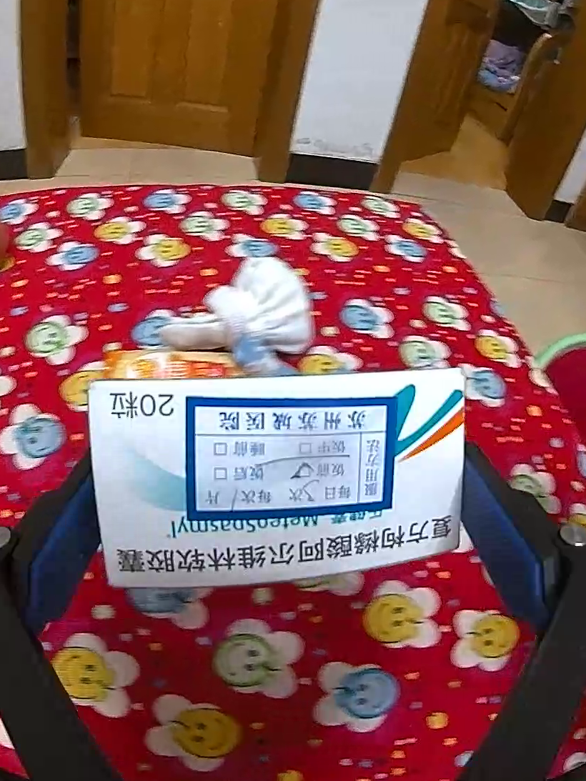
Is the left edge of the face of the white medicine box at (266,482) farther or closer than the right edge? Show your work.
Normal (right, down, forward): (0.21, 0.00, -0.98)
Result: Closer.
